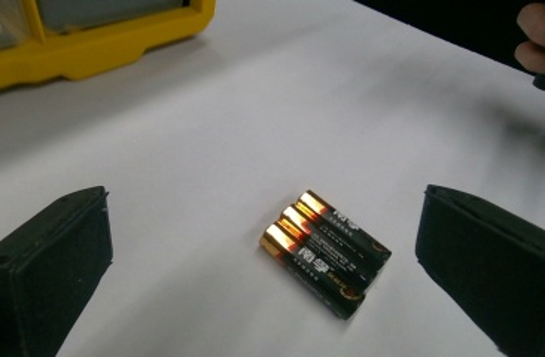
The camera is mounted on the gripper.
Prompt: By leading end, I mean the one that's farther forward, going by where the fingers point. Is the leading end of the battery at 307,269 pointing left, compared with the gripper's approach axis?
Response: Yes.

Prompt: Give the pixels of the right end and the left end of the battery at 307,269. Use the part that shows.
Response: 354,311 and 264,232

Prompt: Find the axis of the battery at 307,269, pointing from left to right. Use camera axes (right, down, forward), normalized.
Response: [0.75, 0.59, -0.30]

